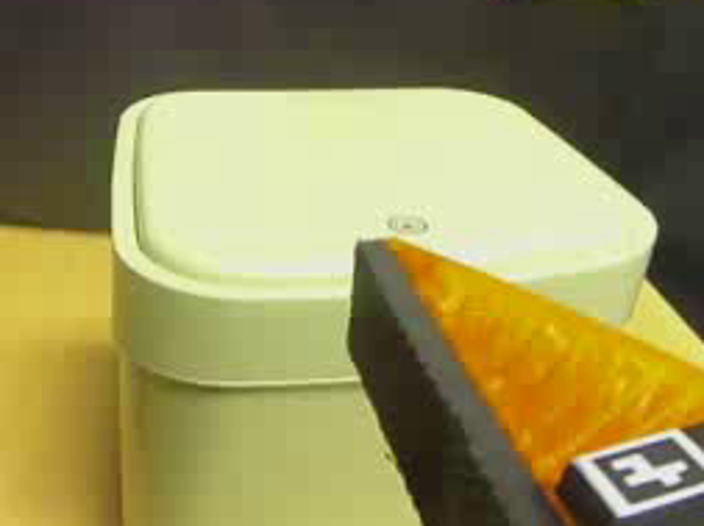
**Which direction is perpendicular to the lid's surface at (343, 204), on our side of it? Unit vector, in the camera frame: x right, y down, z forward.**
(0.10, -0.83, -0.54)

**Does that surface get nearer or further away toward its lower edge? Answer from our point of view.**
Nearer

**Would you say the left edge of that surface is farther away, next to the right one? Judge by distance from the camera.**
No

